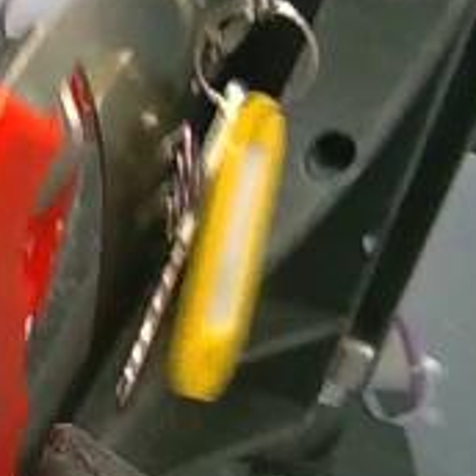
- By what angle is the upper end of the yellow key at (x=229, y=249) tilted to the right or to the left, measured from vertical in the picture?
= 13° right
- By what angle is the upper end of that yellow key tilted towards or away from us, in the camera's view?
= 3° away
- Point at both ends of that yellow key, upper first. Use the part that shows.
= (x=264, y=95) and (x=194, y=399)
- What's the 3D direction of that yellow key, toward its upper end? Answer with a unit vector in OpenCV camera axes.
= [0.20, -0.98, 0.06]
